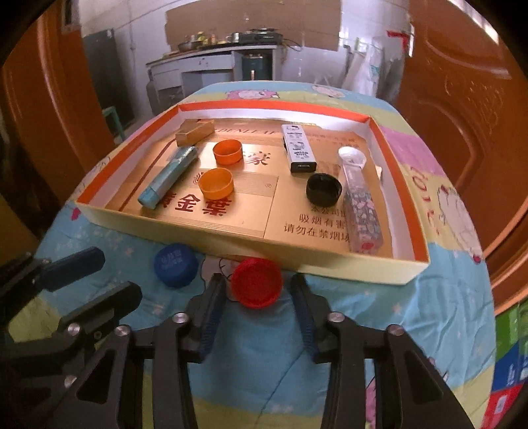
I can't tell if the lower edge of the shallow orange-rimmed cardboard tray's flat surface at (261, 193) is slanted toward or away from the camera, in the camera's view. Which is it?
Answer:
toward the camera
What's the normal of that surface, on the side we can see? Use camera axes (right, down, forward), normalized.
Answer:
[-0.03, -0.63, -0.78]
